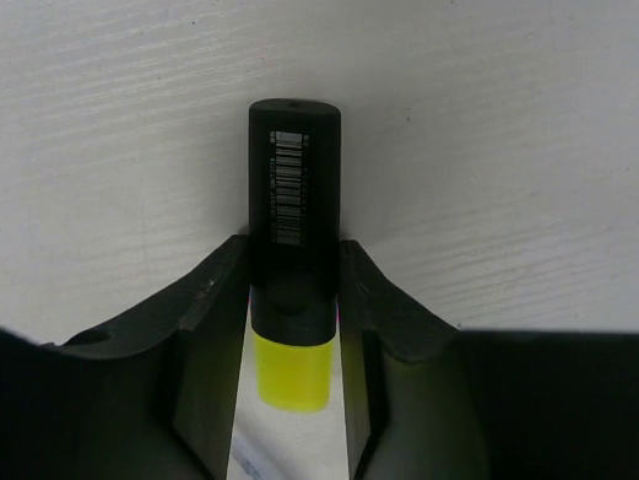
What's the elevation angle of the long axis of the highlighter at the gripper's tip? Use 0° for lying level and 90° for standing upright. 4 degrees.
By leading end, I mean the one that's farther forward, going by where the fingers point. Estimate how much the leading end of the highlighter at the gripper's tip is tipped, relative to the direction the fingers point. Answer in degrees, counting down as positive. -64
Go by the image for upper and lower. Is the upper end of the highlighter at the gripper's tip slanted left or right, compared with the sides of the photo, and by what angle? 1 degree left.
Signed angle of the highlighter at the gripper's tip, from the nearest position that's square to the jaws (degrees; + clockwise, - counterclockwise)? 0
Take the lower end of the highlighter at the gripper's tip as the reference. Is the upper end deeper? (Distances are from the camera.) No.
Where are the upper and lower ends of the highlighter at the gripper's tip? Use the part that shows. (291, 99) and (295, 412)
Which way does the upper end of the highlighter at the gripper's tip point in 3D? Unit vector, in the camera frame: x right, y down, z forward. (0.01, -0.87, -0.50)
